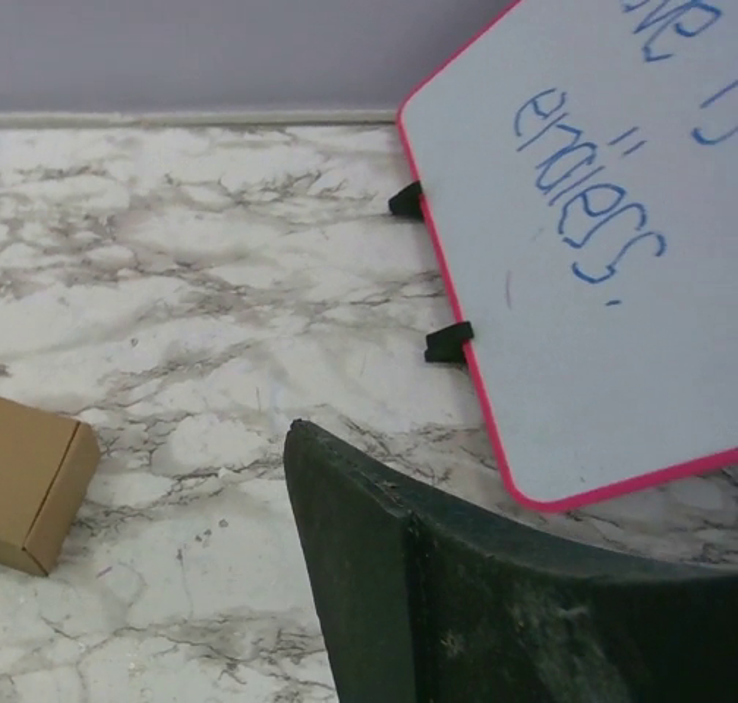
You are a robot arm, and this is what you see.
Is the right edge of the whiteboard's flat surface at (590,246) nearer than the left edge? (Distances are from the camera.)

Yep.

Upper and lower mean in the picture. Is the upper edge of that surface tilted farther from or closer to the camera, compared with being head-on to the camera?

Farther from the camera.

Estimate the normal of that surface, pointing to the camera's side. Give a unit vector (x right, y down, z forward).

[-0.65, -0.37, -0.67]

